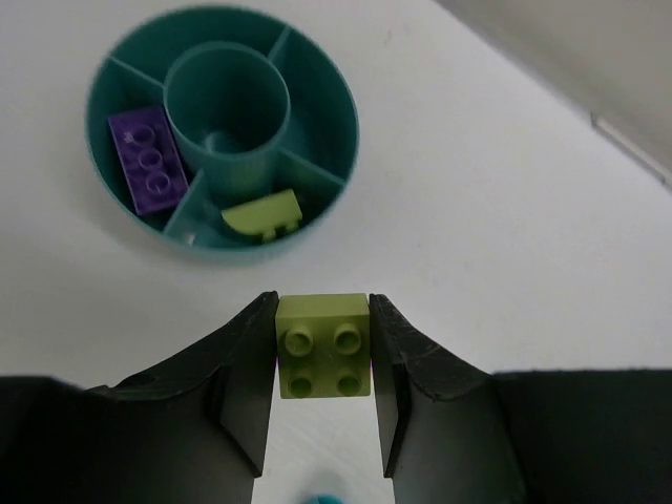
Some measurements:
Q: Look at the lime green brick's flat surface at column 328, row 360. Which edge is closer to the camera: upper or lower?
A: upper
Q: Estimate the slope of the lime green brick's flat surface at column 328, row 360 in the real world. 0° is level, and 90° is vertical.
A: 28°
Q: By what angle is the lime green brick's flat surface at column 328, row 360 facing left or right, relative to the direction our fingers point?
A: right by 2°
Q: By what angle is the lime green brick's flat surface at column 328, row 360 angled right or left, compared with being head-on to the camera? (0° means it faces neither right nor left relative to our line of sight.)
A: 0°
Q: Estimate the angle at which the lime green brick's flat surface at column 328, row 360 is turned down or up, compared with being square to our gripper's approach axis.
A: up by 35°
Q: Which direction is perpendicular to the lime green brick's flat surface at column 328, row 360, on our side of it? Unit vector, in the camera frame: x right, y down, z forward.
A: x=0.02, y=0.26, z=-0.97
